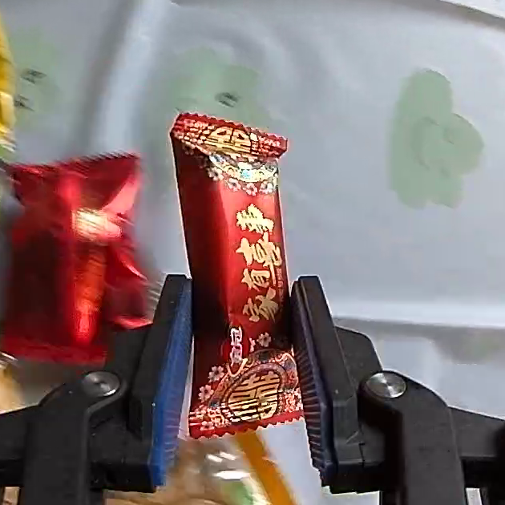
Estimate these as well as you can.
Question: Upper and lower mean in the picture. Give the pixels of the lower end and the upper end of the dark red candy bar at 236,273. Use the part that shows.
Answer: 254,435 and 220,110

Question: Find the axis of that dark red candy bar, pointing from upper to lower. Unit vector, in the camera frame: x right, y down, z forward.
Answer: [0.11, 0.99, -0.06]

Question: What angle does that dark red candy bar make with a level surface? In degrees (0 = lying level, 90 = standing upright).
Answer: 10 deg.

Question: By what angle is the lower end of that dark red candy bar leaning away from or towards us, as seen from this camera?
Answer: Towards by 2 deg.

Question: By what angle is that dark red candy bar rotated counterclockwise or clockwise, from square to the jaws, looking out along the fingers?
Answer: CCW by 7 deg.

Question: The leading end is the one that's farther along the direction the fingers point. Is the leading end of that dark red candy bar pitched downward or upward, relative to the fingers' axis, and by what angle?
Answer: Up by 61 deg.

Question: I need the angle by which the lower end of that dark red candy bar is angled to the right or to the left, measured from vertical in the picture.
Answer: Right by 6 deg.

